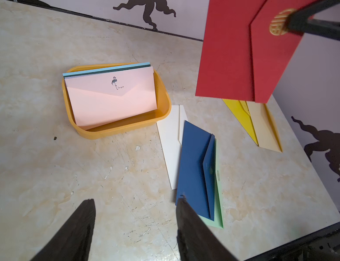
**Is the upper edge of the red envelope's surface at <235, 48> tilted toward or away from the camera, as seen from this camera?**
Toward

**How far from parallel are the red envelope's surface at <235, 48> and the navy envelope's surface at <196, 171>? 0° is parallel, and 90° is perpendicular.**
82°

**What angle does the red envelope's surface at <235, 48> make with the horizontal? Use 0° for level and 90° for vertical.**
80°

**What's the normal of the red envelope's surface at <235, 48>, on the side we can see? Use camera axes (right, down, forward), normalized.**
(-0.25, 0.67, -0.69)

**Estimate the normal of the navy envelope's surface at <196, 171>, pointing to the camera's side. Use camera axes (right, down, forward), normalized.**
(0.51, -0.39, -0.77)

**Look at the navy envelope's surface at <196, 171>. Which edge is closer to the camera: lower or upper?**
Lower

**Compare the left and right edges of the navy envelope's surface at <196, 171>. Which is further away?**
Right

